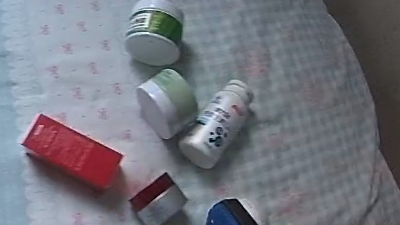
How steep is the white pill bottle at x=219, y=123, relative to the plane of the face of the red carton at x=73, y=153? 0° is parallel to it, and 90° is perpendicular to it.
2 degrees
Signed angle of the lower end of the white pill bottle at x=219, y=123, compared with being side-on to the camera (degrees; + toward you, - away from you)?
28
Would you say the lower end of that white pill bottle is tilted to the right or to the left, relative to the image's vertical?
left
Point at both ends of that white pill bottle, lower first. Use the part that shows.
x=192, y=162 and x=244, y=82
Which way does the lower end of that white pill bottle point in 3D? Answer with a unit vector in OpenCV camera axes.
[-0.51, 0.73, -0.46]
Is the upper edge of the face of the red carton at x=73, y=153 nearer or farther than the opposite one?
farther
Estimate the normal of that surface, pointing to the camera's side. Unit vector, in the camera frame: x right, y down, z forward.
[0.29, -0.31, -0.90]
